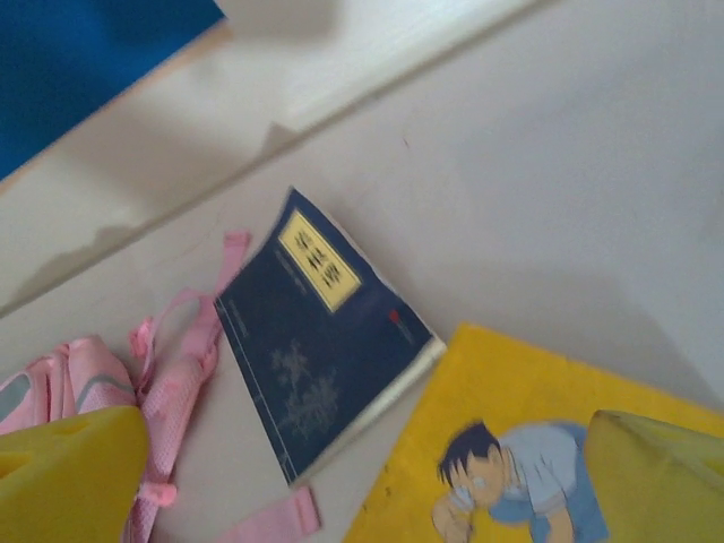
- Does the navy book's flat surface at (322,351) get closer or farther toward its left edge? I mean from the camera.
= Farther
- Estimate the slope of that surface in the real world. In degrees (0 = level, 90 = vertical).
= 8°
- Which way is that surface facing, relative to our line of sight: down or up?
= Up
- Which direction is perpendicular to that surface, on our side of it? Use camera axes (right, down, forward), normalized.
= x=-0.55, y=-0.39, z=-0.74
